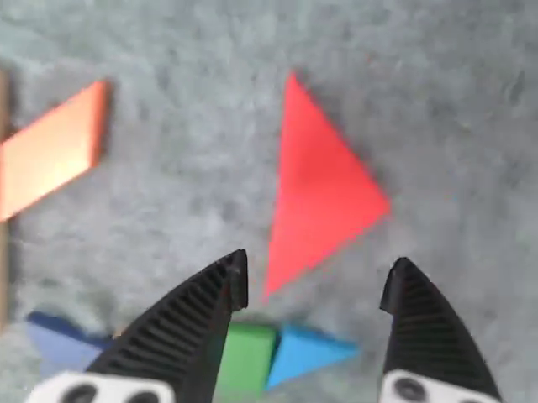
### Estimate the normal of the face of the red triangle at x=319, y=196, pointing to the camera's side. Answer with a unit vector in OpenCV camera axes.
(-0.08, 0.34, -0.94)

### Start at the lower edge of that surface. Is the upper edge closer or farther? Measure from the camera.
Closer.

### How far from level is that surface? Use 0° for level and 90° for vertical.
3 degrees.

